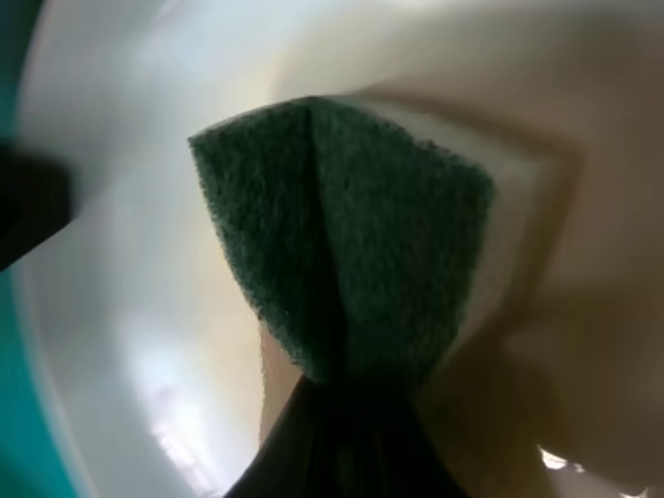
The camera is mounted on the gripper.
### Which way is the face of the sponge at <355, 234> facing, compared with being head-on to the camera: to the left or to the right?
to the left

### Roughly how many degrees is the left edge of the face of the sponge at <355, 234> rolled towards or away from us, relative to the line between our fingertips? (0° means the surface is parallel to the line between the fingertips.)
9° away from us

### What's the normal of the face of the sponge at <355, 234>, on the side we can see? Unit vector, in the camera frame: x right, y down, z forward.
[-0.19, 0.01, -0.98]

